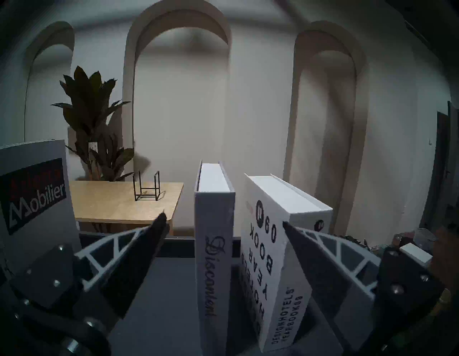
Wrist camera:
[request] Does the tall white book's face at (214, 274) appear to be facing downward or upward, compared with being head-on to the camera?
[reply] downward
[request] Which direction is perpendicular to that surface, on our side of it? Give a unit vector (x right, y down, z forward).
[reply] x=0.12, y=0.24, z=-0.96
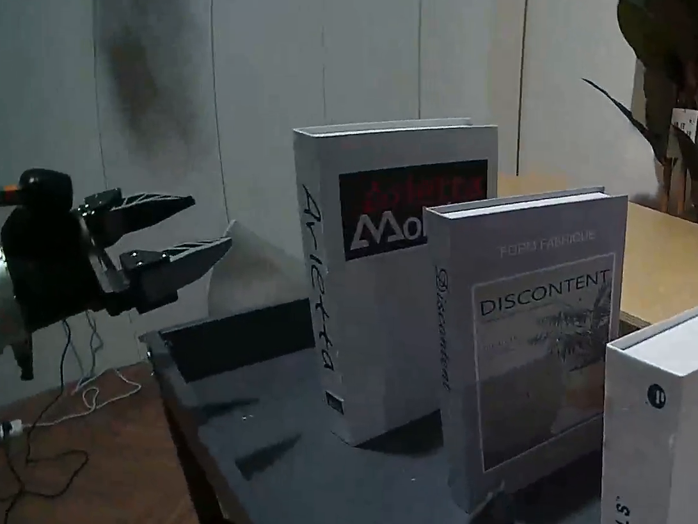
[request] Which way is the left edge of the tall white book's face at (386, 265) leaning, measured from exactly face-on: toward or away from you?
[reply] toward me
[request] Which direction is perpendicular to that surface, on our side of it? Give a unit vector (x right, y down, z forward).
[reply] x=0.47, y=0.28, z=-0.84
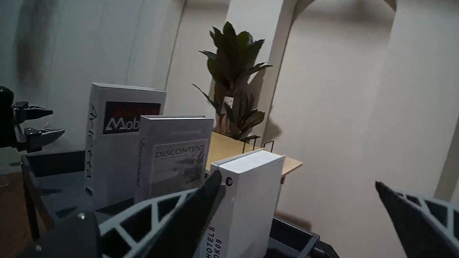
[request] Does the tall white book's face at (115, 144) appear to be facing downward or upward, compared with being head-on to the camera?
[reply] downward
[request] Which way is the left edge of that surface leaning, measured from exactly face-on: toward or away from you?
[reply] toward me
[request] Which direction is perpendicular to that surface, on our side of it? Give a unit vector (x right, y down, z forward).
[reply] x=0.80, y=0.29, z=-0.53
